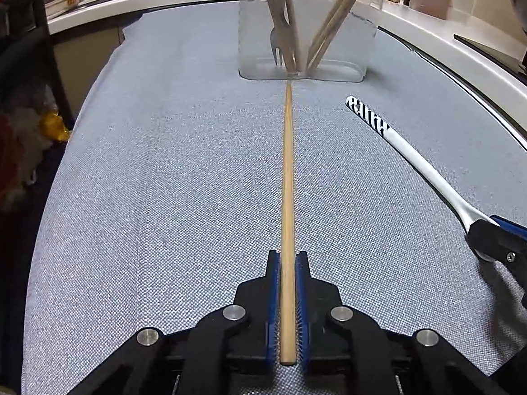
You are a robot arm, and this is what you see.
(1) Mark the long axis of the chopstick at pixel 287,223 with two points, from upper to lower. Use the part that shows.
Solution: 288,80 and 287,364
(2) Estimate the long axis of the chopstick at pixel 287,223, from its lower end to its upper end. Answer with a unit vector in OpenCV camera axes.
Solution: (0.07, -0.72, 0.69)
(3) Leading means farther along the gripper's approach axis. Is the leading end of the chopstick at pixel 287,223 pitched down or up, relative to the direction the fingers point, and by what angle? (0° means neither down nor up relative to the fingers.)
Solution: 29° up
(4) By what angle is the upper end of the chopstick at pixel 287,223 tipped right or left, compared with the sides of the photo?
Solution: 0°
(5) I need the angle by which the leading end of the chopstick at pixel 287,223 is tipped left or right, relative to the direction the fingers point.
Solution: 0°
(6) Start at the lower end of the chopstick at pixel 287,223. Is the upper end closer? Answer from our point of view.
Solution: no
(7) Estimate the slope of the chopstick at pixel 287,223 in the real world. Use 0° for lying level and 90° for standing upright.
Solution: 3°
